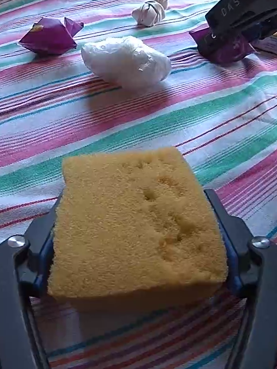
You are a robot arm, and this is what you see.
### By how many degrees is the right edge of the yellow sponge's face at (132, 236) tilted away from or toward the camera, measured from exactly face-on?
0°

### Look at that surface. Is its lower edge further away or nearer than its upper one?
Nearer

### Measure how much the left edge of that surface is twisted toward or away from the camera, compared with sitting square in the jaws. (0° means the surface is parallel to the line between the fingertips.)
Toward by 1°

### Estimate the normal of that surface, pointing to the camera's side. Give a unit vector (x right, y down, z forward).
[0.03, -0.63, -0.78]

